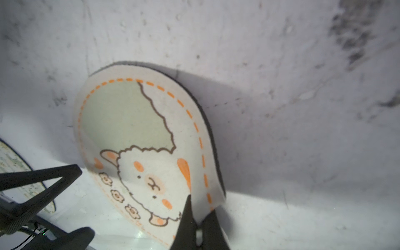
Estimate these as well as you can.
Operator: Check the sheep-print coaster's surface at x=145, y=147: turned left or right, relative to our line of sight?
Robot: left
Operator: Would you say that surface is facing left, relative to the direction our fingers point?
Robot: yes
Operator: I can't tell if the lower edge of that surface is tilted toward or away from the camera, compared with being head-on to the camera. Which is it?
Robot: away
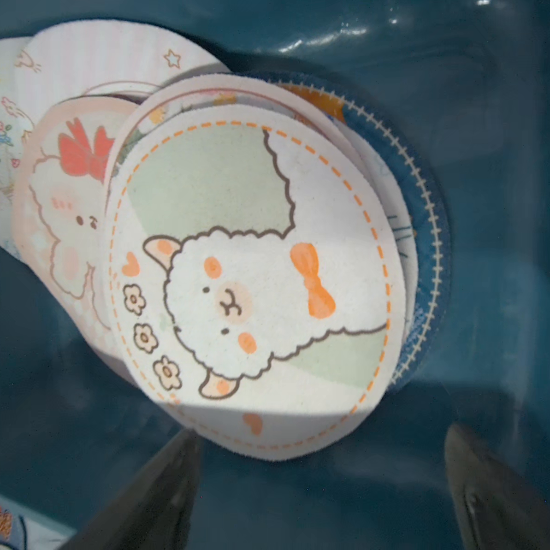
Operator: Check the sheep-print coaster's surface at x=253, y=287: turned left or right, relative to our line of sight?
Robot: left
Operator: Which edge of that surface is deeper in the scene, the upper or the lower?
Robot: lower
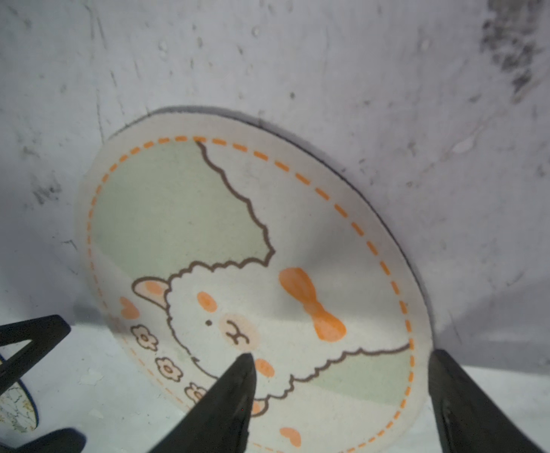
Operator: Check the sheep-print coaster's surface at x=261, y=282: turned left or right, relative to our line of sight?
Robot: left
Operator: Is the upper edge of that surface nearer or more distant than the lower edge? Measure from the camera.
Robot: nearer
